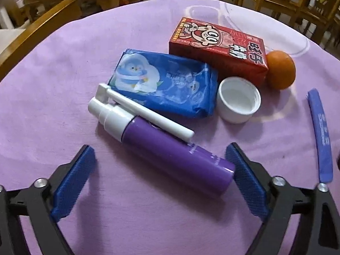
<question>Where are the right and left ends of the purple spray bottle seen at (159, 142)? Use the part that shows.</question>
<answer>(228, 186) and (92, 93)</answer>
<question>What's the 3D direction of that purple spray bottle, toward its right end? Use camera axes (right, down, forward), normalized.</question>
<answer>(0.81, 0.53, -0.24)</answer>
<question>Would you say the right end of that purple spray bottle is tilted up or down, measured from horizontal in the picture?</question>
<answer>down</answer>
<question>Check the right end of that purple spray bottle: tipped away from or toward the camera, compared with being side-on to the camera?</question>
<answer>toward</answer>
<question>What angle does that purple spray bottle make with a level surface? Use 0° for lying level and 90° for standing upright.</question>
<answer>2°</answer>
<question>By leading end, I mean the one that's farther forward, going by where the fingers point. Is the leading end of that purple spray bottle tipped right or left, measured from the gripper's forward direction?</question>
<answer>left</answer>
